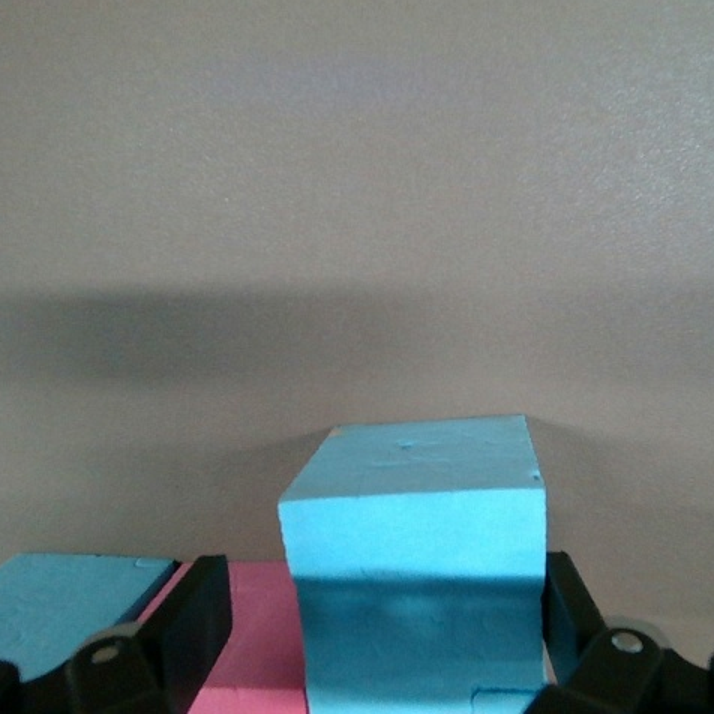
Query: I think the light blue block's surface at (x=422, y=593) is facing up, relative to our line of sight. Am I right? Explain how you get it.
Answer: Normal (right, down, forward): x=-0.17, y=0.19, z=-0.97
Result: no
